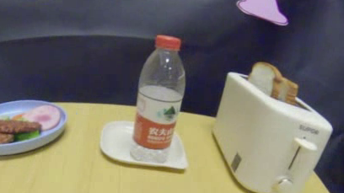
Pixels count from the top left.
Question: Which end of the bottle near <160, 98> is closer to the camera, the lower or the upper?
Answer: upper

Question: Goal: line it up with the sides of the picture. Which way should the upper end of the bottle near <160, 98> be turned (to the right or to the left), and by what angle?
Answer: turn it left by 10°

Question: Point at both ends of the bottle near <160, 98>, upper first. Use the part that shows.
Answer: <168, 35> and <147, 162>

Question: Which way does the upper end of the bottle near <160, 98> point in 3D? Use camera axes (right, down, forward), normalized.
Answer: x=0.19, y=-0.95, z=-0.23

